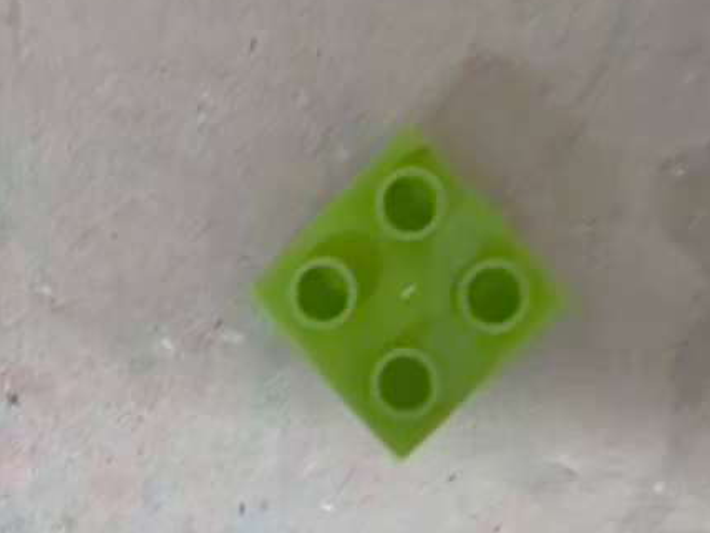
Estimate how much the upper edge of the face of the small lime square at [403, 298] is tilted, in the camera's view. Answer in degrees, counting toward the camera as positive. 3
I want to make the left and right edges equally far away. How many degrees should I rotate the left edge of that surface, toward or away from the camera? turn it away from the camera by 4 deg
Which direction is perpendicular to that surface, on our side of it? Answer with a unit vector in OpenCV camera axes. x=0.02, y=0.03, z=-1.00
